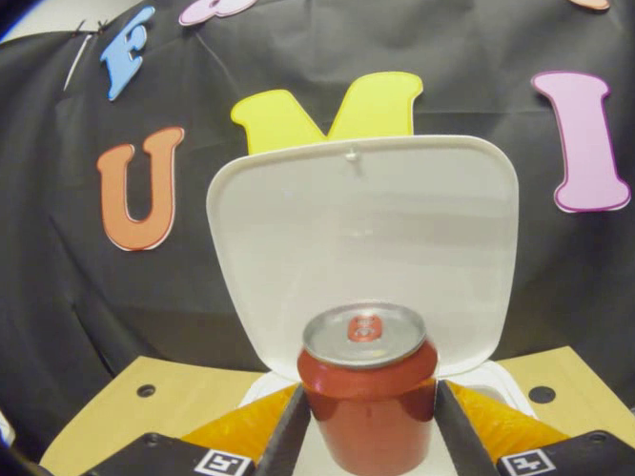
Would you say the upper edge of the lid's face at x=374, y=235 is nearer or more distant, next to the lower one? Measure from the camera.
Nearer.
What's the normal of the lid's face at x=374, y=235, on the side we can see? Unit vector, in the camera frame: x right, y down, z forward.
[-0.16, 0.34, -0.93]
